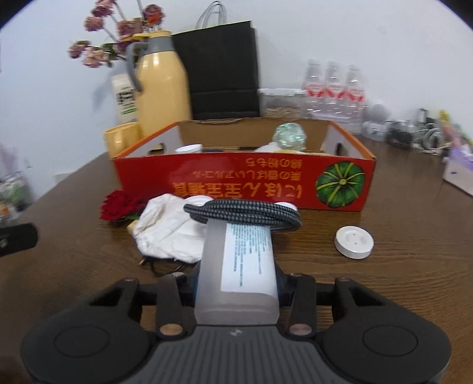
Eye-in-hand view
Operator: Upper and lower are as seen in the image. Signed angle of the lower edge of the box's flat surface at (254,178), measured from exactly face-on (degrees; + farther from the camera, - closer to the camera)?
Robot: 28
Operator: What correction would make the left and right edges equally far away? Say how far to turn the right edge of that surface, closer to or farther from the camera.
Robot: Turn it farther from the camera by 6 degrees.
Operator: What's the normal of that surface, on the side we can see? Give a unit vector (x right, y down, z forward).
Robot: [-0.16, 0.53, -0.84]
